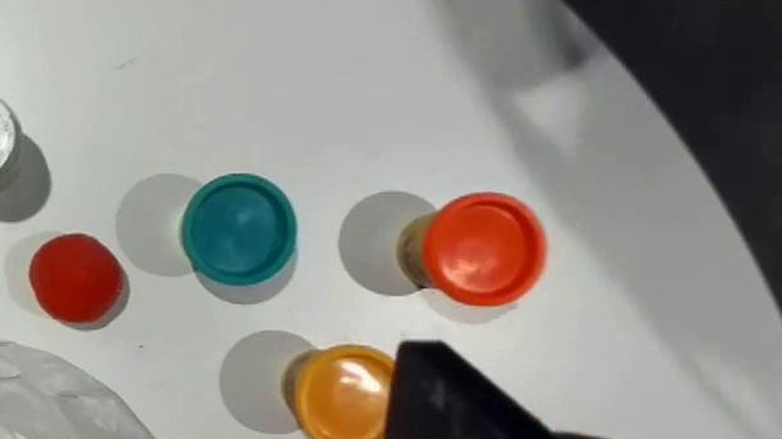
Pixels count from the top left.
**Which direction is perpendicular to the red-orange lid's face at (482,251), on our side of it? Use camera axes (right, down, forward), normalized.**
[0.28, -0.12, -0.95]

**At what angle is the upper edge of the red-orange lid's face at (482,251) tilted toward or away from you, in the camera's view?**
away from me by 6°

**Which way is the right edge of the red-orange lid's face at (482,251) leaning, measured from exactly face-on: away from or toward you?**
away from me

